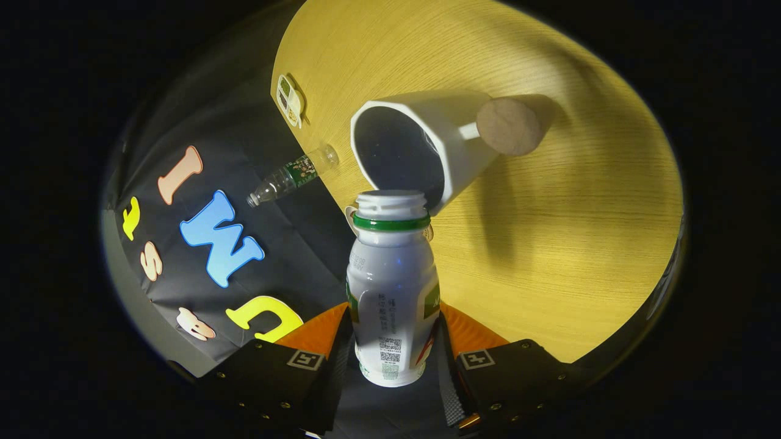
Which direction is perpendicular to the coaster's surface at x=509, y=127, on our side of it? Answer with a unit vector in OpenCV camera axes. (-0.79, 0.46, -0.40)
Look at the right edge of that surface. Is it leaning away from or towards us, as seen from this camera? towards us
